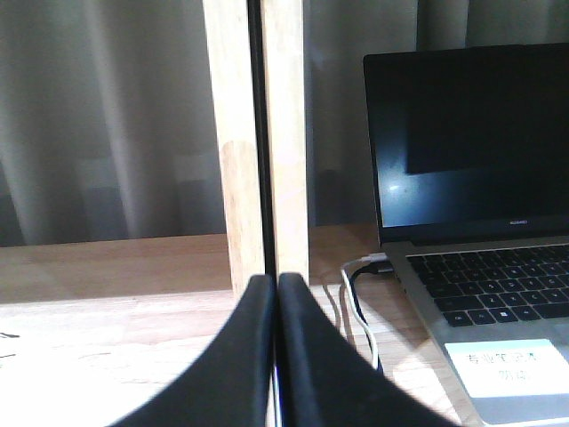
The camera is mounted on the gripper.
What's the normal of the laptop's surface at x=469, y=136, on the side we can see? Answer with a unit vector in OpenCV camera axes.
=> x=0.01, y=0.15, z=-0.99
